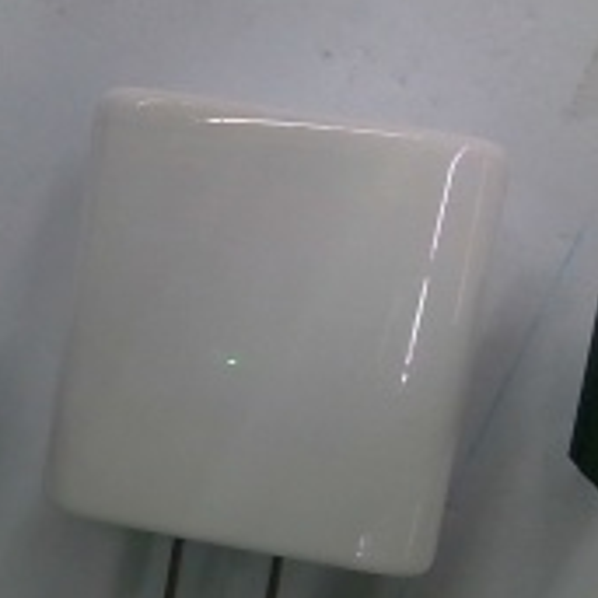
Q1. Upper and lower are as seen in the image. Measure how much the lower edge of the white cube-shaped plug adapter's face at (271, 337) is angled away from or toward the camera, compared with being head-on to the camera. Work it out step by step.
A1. Normal (right, down, forward): x=0.02, y=0.04, z=-1.00
Result: 5° away

